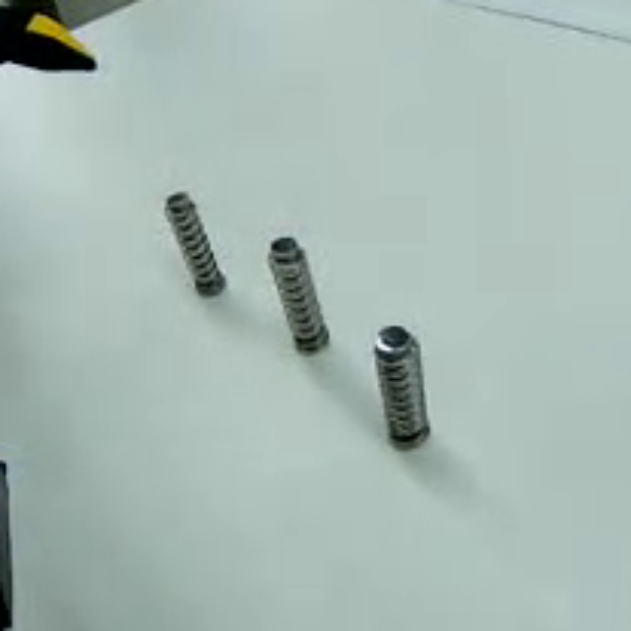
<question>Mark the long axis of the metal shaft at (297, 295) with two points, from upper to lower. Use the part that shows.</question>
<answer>(279, 239) and (316, 351)</answer>
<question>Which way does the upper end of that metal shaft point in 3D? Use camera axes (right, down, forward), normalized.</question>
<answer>x=-0.21, y=-0.69, z=-0.69</answer>
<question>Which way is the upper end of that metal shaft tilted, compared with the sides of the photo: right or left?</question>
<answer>Left.</answer>
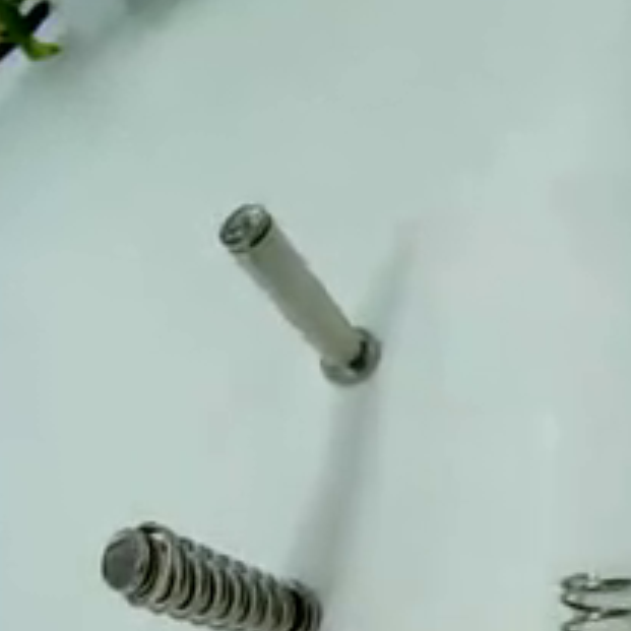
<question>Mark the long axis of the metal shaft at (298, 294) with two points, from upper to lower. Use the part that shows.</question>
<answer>(233, 212) and (366, 376)</answer>
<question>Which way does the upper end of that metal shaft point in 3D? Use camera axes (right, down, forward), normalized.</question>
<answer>x=-0.46, y=-0.54, z=-0.71</answer>
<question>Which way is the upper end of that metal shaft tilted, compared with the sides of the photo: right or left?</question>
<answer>Left.</answer>
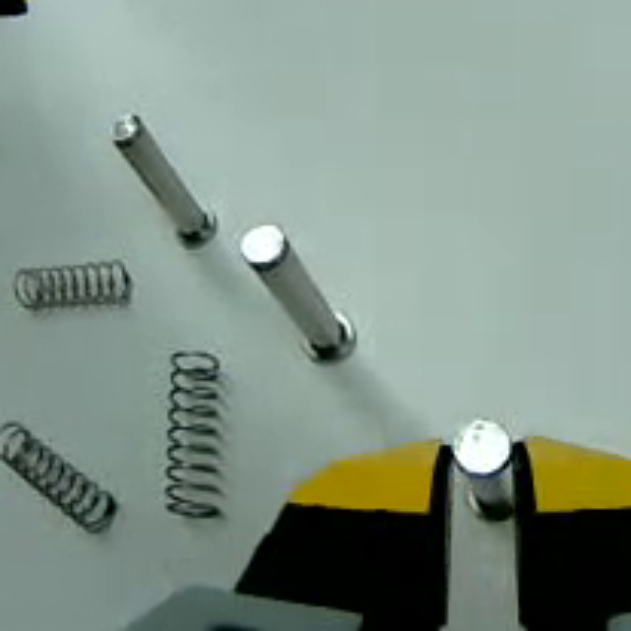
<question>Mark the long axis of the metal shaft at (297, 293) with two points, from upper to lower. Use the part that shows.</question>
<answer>(251, 229) and (345, 355)</answer>
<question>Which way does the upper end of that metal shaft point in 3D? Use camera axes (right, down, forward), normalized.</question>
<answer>x=-0.32, y=-0.42, z=-0.85</answer>
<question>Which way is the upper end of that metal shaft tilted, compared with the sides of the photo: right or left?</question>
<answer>Left.</answer>
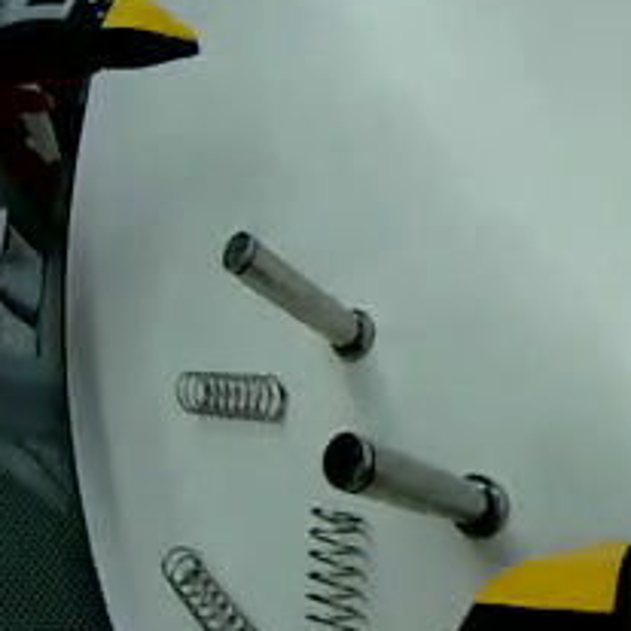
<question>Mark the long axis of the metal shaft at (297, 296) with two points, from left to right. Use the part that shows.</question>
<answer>(226, 243) and (370, 346)</answer>
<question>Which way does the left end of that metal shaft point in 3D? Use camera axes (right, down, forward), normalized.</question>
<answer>x=-0.62, y=-0.38, z=-0.69</answer>
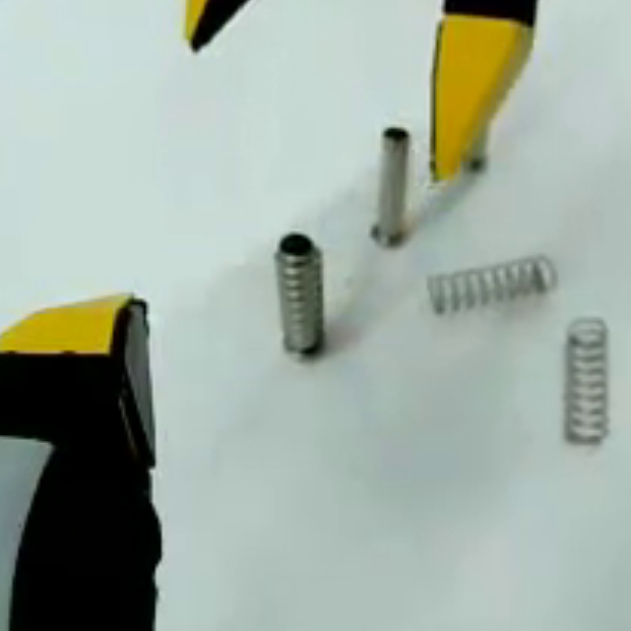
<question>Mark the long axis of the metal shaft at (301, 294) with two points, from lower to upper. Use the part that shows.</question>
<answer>(304, 355) and (298, 233)</answer>
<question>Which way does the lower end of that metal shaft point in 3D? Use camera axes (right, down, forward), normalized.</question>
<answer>x=0.00, y=0.63, z=0.78</answer>
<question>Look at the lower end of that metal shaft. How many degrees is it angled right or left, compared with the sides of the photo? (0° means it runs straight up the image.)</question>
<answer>Right by 3 degrees.</answer>
